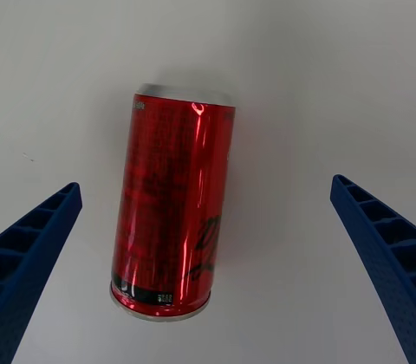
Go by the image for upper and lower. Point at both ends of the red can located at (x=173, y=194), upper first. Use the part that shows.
(x=185, y=88) and (x=158, y=320)
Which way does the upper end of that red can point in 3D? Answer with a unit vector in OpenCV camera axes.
(0.12, -0.97, -0.23)
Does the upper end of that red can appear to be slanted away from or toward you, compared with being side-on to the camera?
toward me
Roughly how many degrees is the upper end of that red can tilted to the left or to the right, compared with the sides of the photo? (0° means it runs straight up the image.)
7° to the right
